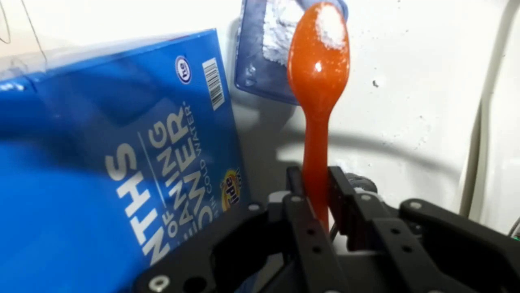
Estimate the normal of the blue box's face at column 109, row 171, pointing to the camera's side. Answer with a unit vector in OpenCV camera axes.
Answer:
(0.94, -0.04, -0.34)
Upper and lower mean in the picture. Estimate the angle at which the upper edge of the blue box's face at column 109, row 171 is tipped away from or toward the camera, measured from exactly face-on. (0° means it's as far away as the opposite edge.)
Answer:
0 degrees
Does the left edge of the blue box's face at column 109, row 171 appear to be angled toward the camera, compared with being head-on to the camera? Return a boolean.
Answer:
true
